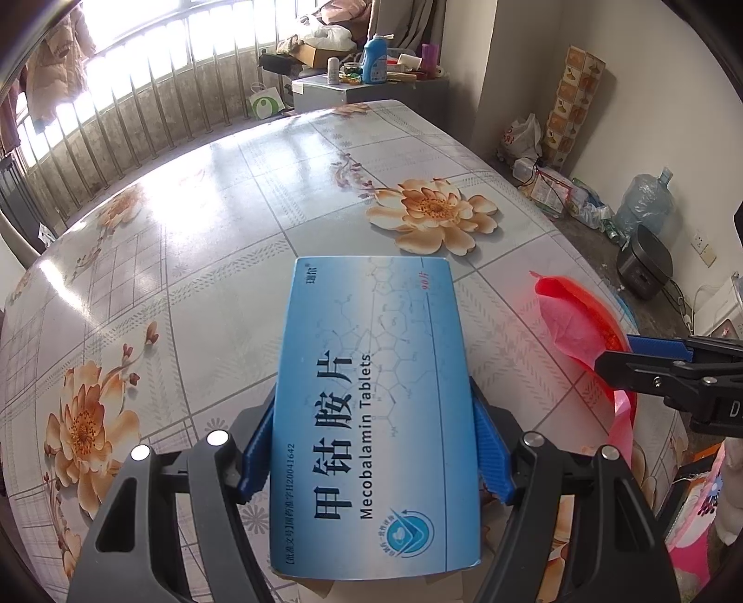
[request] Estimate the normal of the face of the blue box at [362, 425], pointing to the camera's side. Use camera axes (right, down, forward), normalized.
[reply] [0.05, -0.58, -0.81]
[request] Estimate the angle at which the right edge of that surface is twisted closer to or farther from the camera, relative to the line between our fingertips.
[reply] 2 degrees farther
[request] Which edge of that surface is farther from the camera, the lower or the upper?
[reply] upper
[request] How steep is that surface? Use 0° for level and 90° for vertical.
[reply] 2 degrees
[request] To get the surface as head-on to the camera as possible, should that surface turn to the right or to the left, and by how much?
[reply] turn it 1 degree left
